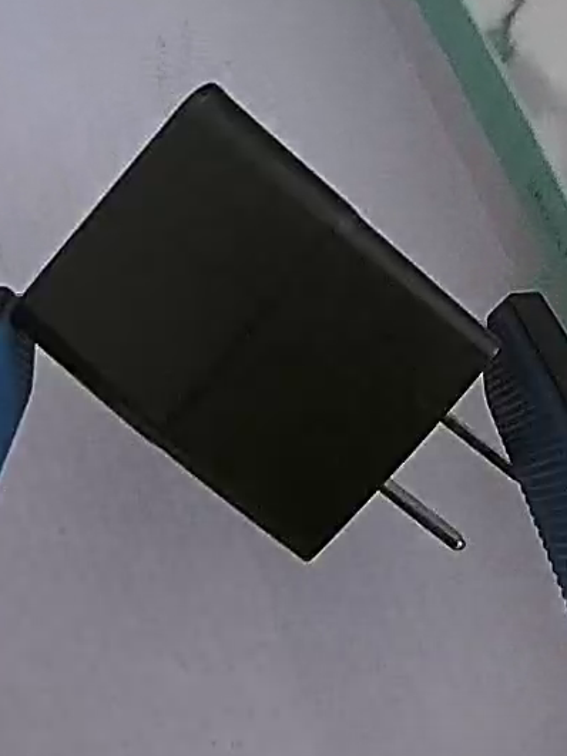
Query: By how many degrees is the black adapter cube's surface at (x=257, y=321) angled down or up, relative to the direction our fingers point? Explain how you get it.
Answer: Normal (right, down, forward): x=-0.04, y=0.18, z=-0.98
Fingers: x=-0.04, y=-0.57, z=0.82
Result: 24 degrees up
